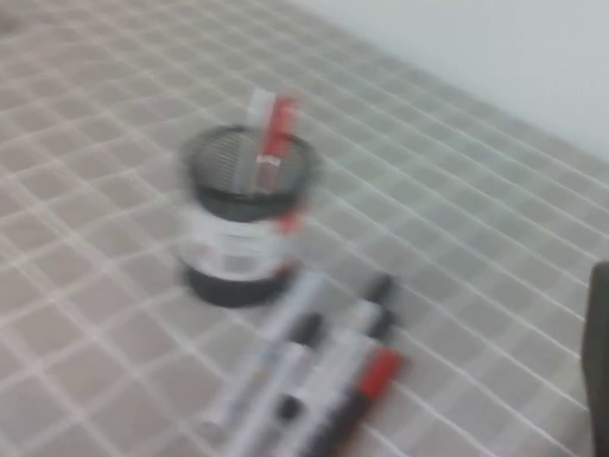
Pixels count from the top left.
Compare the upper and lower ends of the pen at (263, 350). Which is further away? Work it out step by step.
Ends: upper (314, 269); lower (208, 439)
Axis, lower to upper (right, down, forward): x=0.37, y=-0.53, z=0.77
Result: The upper end.
